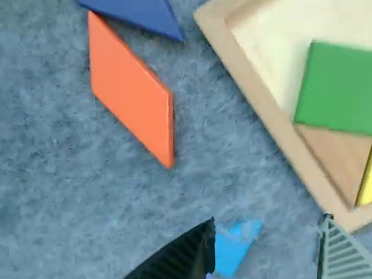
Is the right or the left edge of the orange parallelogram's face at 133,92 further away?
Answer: The left edge.
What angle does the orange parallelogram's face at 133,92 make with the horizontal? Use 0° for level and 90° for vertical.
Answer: 2 degrees.
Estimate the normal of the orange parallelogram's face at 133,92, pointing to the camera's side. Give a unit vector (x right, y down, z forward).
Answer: x=-0.24, y=0.14, z=-0.96
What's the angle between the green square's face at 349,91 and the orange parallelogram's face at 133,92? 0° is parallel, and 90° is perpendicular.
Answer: 2 degrees.
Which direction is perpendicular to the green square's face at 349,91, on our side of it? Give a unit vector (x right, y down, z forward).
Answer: x=-0.20, y=0.13, z=-0.97
